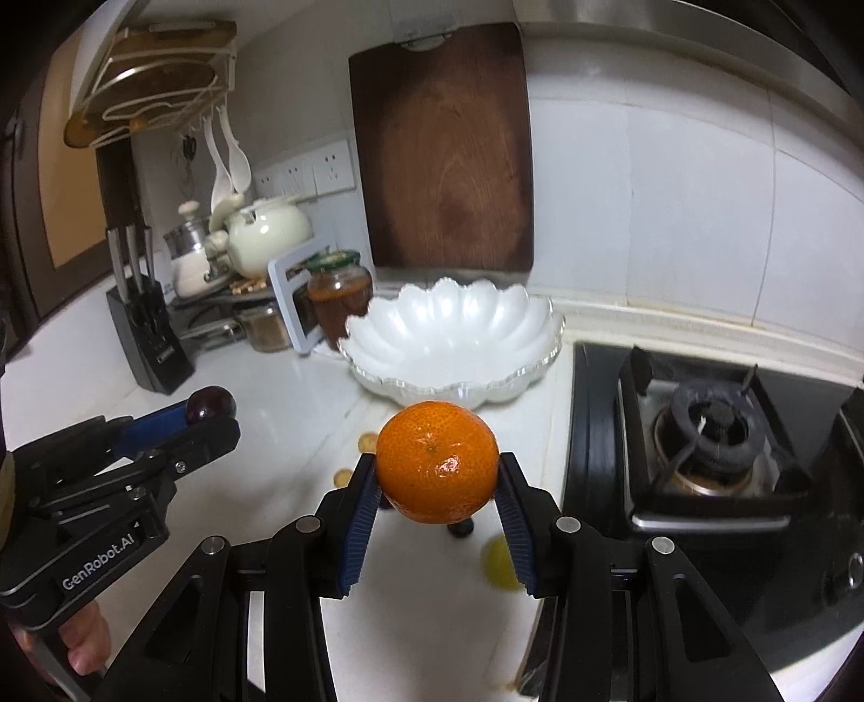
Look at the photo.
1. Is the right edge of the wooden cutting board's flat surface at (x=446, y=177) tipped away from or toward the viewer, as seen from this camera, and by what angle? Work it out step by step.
Normal (right, down, forward): (-0.38, 0.50, -0.78)
Result: 20 degrees toward
